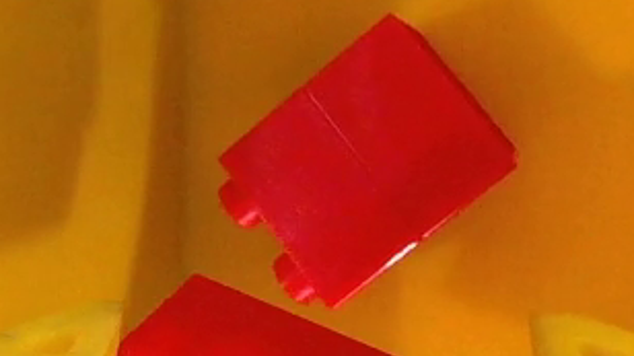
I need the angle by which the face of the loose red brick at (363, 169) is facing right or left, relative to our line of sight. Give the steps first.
Normal (right, down, forward): [-0.23, 0.16, -0.96]
Result: 10° left
